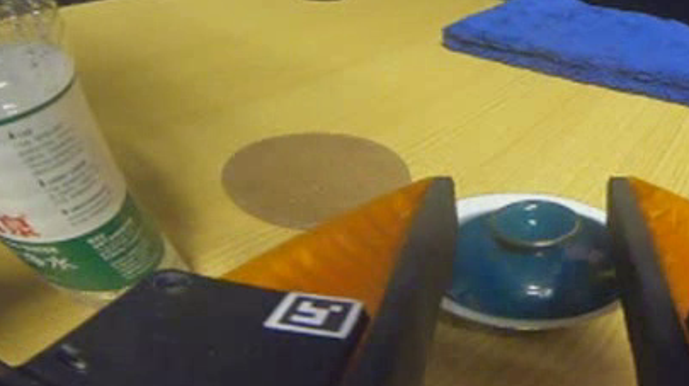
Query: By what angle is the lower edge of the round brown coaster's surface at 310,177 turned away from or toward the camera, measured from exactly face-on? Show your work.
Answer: Normal (right, down, forward): x=-0.07, y=-0.78, z=-0.62
Result: 54 deg toward the camera
